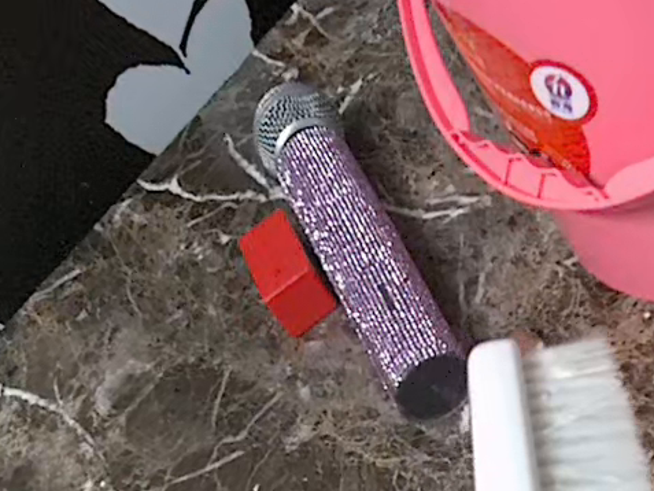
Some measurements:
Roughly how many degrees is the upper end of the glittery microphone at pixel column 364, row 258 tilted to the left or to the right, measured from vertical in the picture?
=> Left by 28°
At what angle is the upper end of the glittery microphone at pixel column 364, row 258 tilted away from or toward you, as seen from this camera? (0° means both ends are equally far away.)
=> Away by 53°
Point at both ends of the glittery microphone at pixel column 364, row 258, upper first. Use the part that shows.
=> column 273, row 88 and column 446, row 413
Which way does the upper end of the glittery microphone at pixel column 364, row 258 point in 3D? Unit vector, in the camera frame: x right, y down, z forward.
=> [-0.28, -0.53, 0.80]
